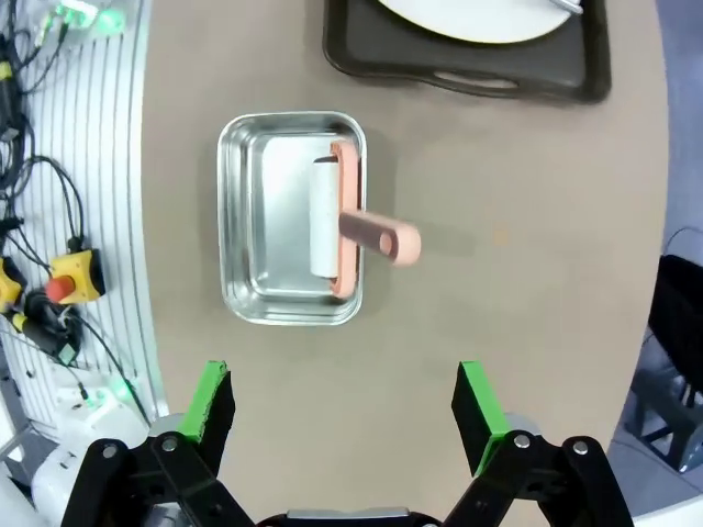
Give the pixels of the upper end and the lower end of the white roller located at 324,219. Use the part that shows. 324,161 and 325,277
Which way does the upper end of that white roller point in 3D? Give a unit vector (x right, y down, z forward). [0.00, -0.97, -0.22]
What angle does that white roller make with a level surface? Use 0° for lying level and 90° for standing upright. 1 degree
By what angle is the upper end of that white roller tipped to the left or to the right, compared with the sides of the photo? 1 degree left
